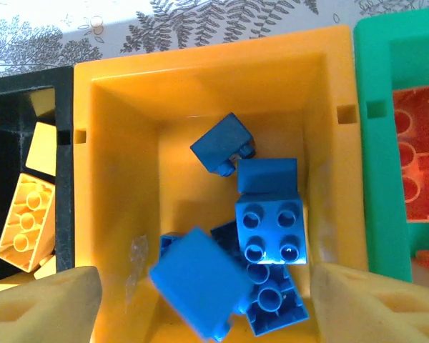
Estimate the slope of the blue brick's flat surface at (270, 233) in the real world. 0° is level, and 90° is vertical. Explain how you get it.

Normal (right, down, forward): (-0.20, -0.01, -0.98)
Up: (-0.19, -0.05, -0.98)
Result: 2 degrees

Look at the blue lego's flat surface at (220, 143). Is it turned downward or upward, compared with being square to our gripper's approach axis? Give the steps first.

Normal (right, down, forward): (-0.22, -0.04, -0.97)
Fingers: (-0.05, -0.42, 0.90)
Result: Up

